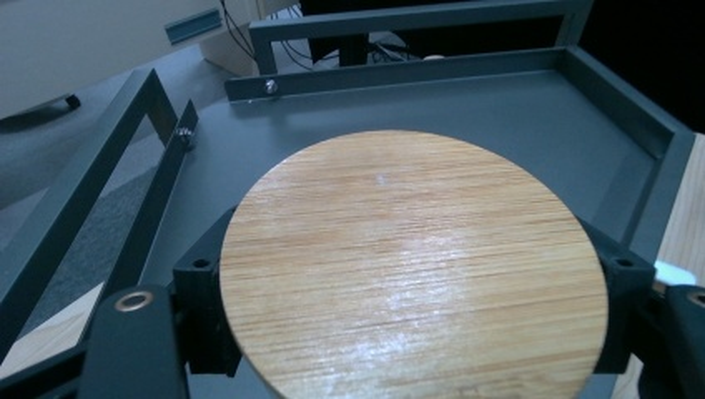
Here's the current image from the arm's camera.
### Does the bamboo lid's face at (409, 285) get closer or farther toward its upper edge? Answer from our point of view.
farther

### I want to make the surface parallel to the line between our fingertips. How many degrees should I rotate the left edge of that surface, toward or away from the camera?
turn it away from the camera by 1 degree

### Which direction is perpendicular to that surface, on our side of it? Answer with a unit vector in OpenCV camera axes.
(0.01, -0.70, -0.71)

